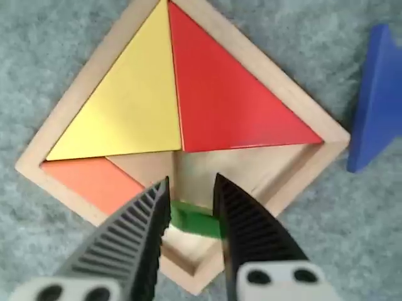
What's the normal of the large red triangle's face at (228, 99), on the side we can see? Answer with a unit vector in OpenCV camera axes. (0.06, 0.32, -0.95)
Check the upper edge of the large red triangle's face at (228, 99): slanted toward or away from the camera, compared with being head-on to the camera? Toward.
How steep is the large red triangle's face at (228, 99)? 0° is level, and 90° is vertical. 1 degree.
